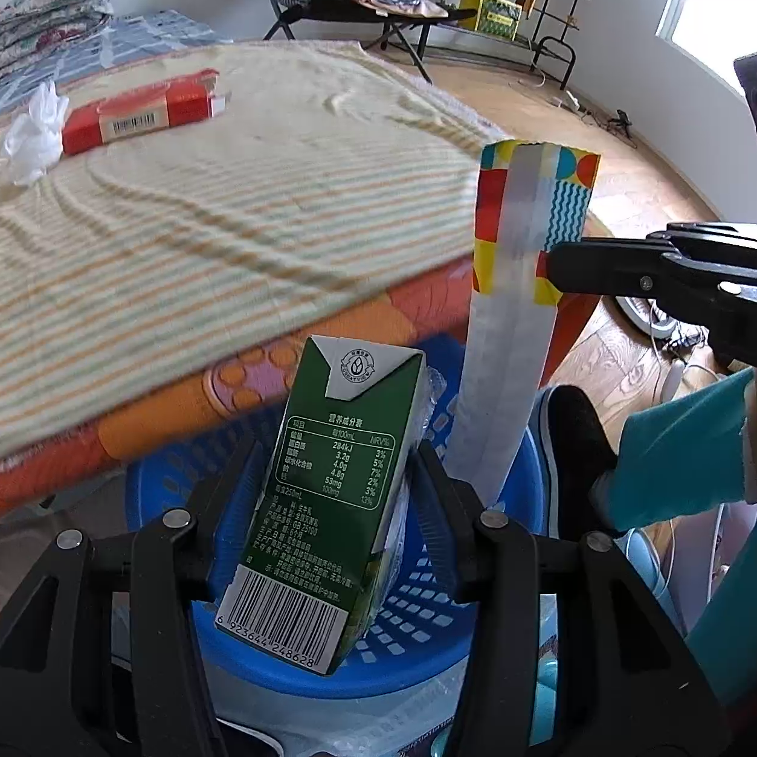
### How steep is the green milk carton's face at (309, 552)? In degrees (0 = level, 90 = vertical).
26 degrees

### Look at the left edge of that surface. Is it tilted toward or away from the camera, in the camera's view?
away

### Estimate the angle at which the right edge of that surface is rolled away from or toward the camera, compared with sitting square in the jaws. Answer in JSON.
{"direction": "toward", "degrees": 19}

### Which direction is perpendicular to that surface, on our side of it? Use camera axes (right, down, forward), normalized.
[-0.20, -0.38, -0.90]

